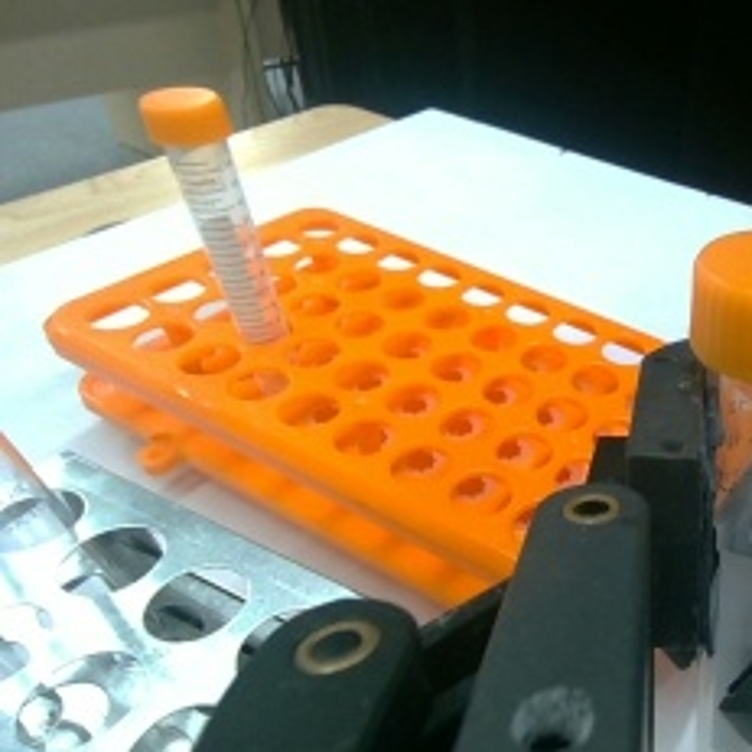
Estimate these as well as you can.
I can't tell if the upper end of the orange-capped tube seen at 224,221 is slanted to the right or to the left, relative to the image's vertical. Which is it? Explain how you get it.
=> Ends: upper 177,88; lower 265,341
Result: Left.
